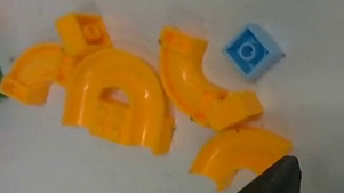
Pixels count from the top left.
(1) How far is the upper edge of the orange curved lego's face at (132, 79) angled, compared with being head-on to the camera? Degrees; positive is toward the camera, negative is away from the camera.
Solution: 6
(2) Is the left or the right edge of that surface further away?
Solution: Left.
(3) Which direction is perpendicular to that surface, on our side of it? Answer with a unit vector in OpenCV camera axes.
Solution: (-0.54, 0.11, -0.83)
